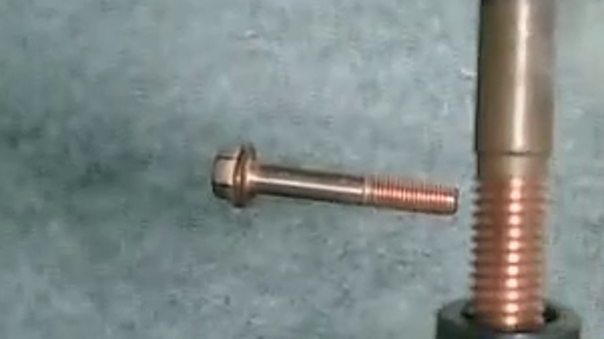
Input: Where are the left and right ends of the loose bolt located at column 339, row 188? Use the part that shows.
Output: column 211, row 173 and column 459, row 202
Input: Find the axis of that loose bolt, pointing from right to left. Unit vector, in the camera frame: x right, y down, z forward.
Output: x=-0.99, y=-0.12, z=0.10
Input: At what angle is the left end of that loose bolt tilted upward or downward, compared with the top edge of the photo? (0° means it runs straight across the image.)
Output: Up by 7 degrees
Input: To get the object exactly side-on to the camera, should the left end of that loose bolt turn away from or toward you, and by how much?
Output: Turn it toward me by 3 degrees
